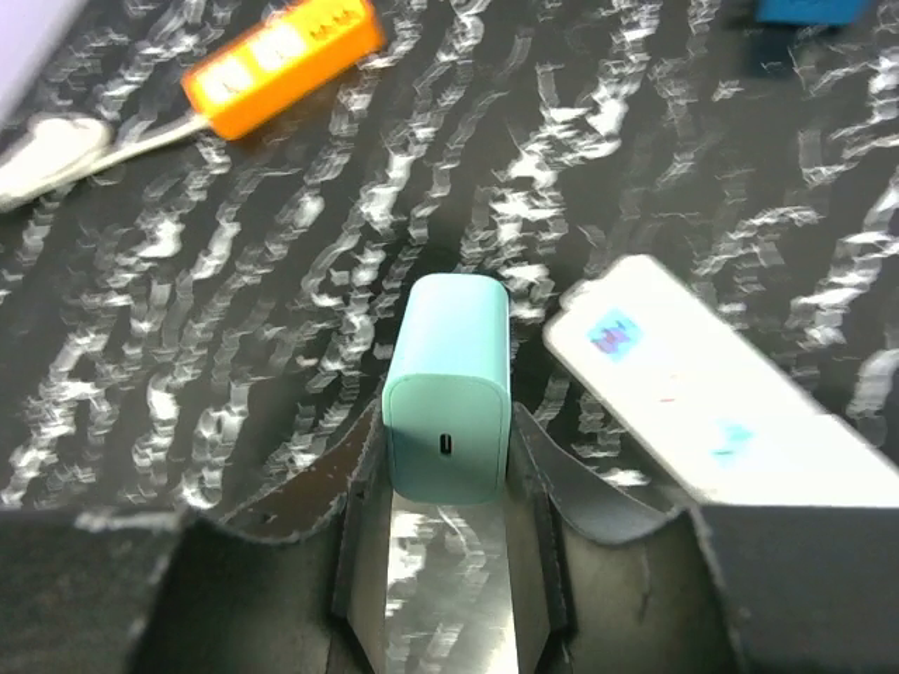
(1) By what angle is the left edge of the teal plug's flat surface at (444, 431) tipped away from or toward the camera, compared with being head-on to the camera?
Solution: 7 deg away.
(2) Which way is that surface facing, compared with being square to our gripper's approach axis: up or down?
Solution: Up.
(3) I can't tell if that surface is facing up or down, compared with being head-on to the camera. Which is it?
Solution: Down.
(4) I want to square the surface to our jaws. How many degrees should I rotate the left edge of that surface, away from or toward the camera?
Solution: Turn it 4 deg toward the camera.
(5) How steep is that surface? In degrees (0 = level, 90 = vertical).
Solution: 42 deg.
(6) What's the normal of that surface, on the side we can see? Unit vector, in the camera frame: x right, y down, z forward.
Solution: (-0.08, 0.49, -0.87)
